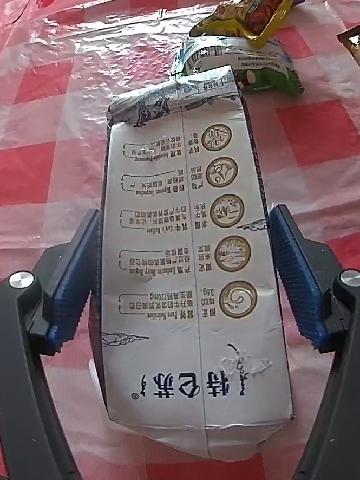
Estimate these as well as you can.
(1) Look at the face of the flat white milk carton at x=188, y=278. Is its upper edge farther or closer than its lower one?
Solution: Farther
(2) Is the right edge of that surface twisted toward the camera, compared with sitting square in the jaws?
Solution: Yep
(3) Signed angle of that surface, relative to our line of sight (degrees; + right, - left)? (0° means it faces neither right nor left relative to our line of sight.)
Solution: -11
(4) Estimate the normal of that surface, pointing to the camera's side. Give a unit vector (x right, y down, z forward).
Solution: (-0.21, -0.27, -0.94)
